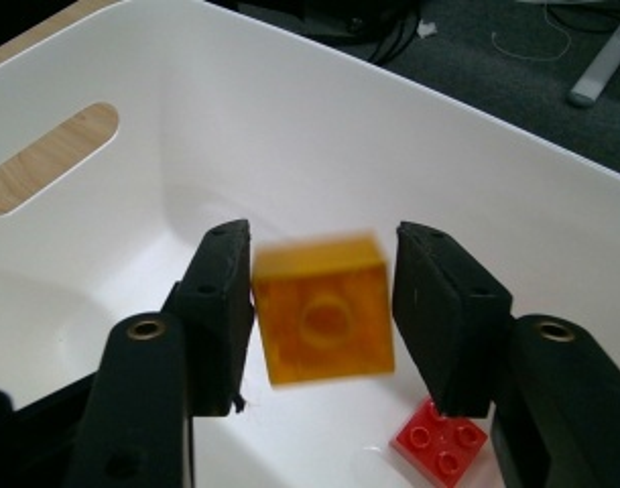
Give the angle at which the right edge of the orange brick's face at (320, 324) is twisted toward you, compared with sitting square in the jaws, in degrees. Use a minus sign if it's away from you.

0

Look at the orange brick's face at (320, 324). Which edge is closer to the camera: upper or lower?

upper

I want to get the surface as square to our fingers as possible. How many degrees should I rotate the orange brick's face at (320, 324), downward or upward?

0 degrees

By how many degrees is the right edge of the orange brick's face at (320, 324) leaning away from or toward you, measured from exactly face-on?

away by 4 degrees

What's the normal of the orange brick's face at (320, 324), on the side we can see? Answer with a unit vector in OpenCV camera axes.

x=0.05, y=0.31, z=-0.95

